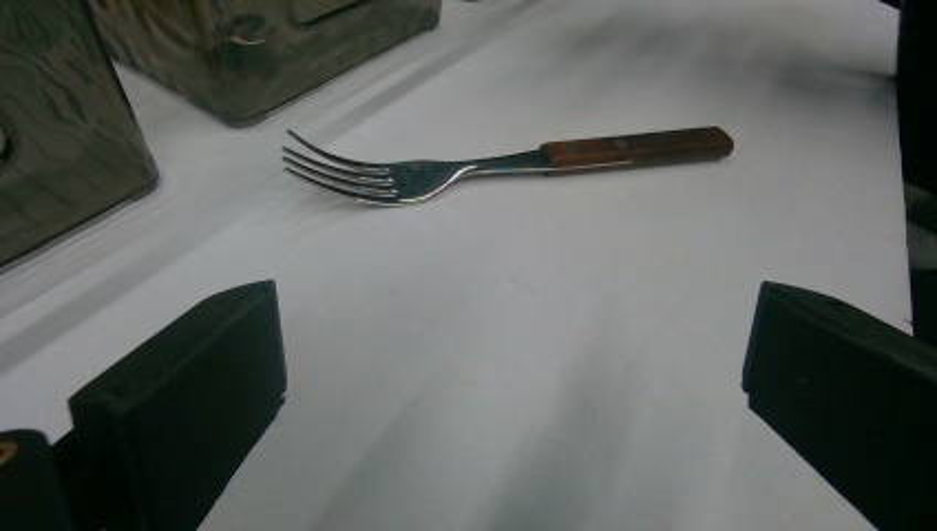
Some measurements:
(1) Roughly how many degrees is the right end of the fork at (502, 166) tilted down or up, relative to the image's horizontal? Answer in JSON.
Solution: {"direction": "up", "degrees": 7}
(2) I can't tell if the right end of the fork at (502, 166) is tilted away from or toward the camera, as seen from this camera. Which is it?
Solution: away
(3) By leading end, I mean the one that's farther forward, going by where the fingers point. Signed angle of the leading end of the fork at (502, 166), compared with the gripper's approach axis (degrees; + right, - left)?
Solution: 74
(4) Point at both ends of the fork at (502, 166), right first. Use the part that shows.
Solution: (732, 139) and (289, 193)
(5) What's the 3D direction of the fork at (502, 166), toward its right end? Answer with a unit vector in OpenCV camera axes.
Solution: x=0.96, y=-0.16, z=0.24
